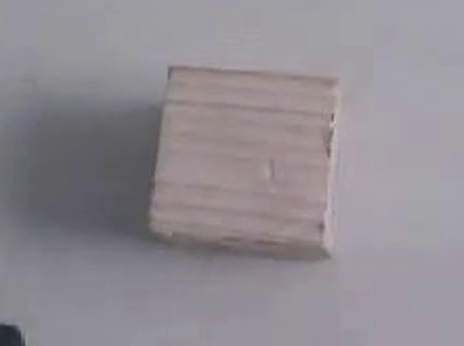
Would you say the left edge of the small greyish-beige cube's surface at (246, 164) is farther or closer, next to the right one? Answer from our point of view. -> farther
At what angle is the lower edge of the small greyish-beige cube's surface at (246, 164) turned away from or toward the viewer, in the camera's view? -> toward by 12°
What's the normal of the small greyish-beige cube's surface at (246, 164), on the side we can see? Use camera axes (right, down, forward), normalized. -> (-0.18, -0.19, -0.96)
